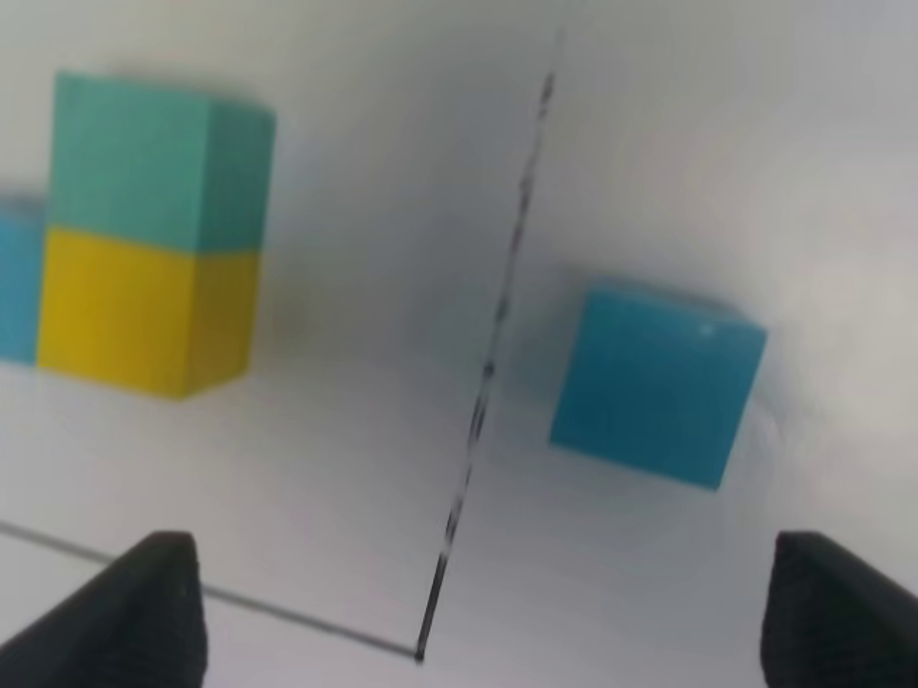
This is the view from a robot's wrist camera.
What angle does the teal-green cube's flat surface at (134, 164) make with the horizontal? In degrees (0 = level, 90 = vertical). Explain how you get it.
Normal (right, down, forward): [-0.15, 0.22, -0.96]
Up: [-0.20, 0.21, -0.96]
Result: 3 degrees
